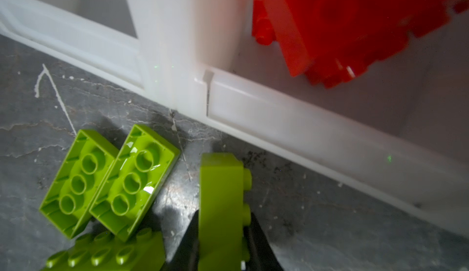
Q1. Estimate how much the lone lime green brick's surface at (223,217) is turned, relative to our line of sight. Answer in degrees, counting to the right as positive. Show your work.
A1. Normal (right, down, forward): [0.19, 0.08, -0.98]
Result: 8

